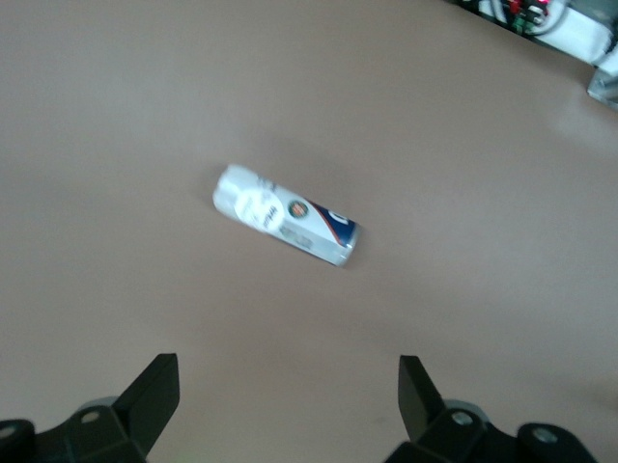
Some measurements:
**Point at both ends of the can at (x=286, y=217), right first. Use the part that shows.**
(x=353, y=249) and (x=217, y=183)

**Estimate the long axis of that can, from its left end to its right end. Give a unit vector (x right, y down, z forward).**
(0.90, 0.44, 0.08)

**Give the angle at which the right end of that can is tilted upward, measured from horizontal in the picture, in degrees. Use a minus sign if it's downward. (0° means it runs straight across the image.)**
-26

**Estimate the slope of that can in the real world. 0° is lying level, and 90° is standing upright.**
1°

